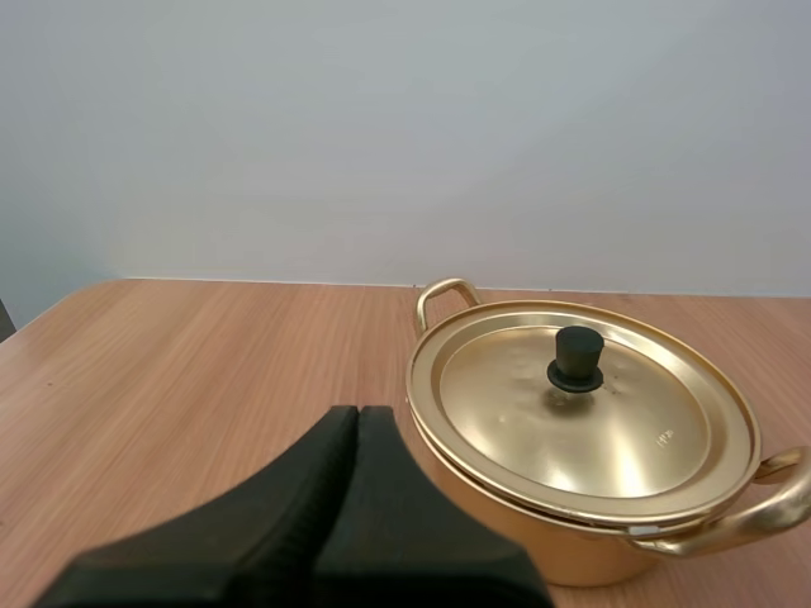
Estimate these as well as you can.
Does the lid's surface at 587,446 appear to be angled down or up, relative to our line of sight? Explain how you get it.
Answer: Normal (right, down, forward): (0.01, -0.89, -0.45)
Result: Up.
